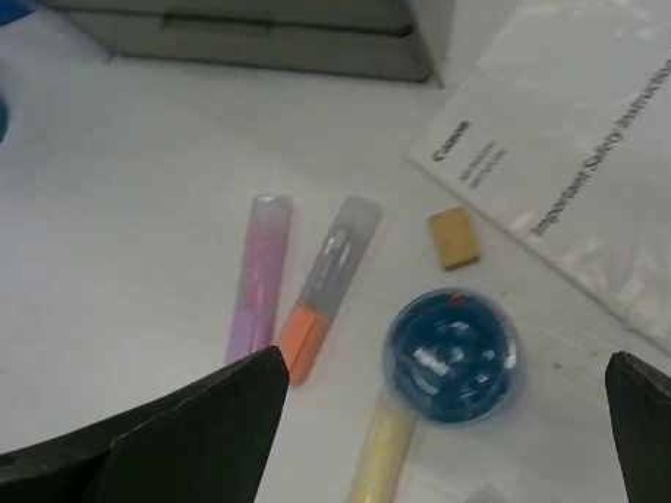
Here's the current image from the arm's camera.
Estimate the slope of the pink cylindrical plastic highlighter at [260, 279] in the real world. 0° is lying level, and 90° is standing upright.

2 degrees

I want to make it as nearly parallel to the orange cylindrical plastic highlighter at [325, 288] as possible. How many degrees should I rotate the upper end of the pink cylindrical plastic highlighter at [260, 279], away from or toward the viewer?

turn it toward the viewer by 5 degrees

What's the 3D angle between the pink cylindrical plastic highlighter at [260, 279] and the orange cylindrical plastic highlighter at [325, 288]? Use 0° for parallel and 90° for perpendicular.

18 degrees

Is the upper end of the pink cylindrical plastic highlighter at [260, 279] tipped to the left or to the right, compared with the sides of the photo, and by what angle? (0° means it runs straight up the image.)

to the right by 9 degrees

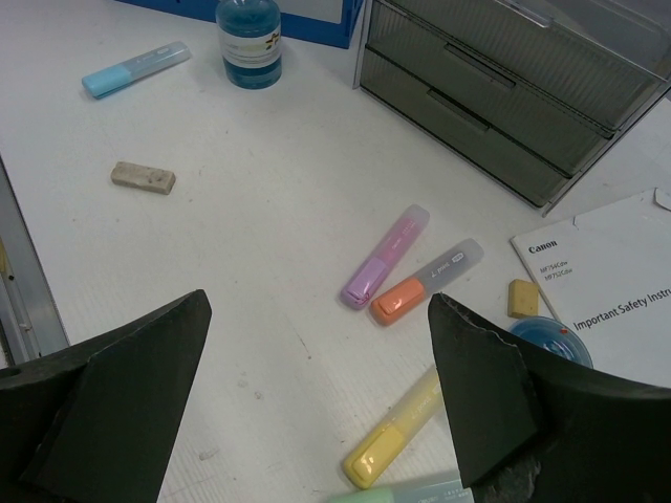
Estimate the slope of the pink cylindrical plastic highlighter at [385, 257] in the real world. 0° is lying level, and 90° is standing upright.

4 degrees

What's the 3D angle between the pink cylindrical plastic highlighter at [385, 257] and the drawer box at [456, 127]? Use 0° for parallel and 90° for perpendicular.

84 degrees

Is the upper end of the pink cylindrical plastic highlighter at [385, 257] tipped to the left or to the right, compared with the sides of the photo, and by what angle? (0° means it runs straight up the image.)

to the right by 38 degrees

